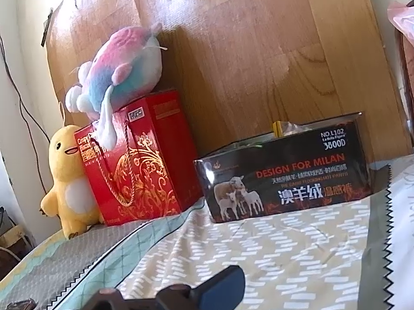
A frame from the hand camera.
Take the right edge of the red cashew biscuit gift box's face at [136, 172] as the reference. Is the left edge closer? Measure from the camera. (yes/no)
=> No
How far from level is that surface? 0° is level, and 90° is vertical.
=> 87 degrees
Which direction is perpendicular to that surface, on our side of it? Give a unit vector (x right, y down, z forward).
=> x=-0.46, y=0.26, z=-0.85
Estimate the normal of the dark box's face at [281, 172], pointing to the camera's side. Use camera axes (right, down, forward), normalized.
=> x=-0.51, y=0.21, z=-0.84
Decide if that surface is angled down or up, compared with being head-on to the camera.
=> Down
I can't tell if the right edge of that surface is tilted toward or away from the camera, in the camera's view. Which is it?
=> Toward the camera
